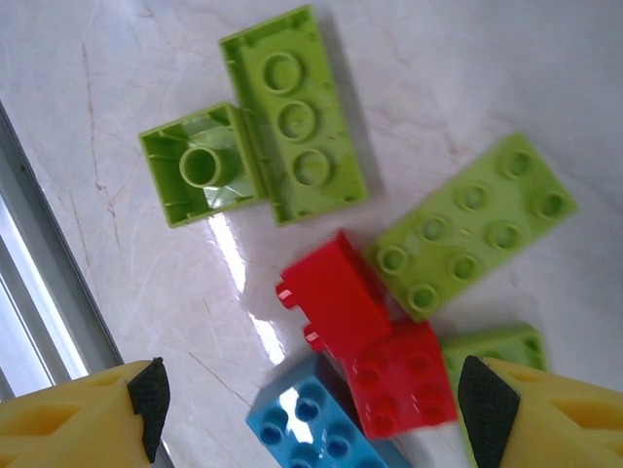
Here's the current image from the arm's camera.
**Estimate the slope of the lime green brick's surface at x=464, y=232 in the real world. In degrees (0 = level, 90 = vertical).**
1 degree.

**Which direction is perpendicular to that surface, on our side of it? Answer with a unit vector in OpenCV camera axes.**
[-0.12, 0.11, -0.99]

